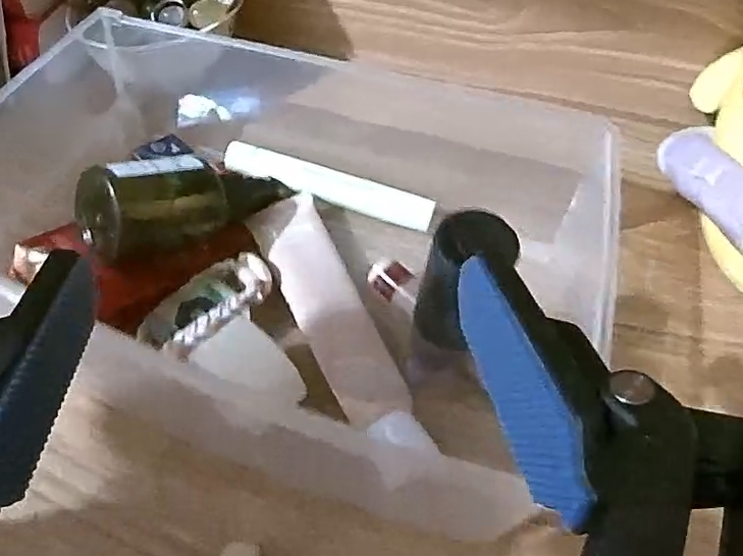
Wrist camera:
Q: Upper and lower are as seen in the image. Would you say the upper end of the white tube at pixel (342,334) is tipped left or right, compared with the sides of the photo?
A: left
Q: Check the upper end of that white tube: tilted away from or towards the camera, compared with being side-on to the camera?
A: away from the camera
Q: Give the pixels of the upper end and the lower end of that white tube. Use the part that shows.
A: (276,203) and (408,464)
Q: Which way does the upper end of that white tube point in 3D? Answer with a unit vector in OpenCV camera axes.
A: x=-0.43, y=-0.75, z=0.51
